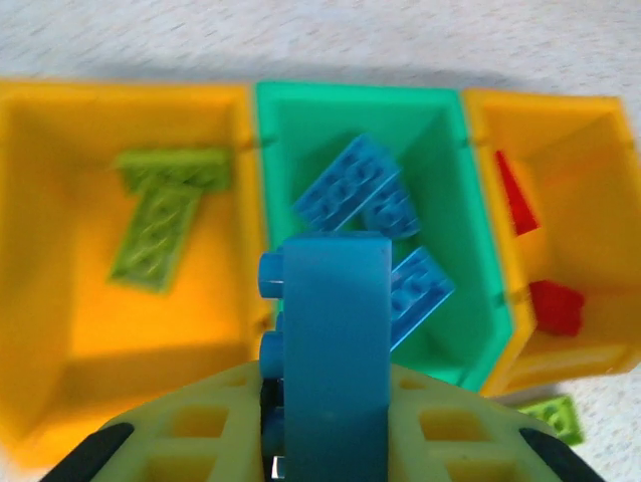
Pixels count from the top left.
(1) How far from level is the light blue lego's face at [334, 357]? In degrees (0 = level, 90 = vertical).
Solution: 24 deg.
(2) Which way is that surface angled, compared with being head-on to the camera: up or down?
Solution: Down.
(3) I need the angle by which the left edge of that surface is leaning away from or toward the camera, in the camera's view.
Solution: Away by 1 deg.
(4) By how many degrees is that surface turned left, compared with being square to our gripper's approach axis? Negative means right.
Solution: 2
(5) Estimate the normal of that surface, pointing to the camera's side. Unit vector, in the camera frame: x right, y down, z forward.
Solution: [-0.04, 0.09, -0.99]
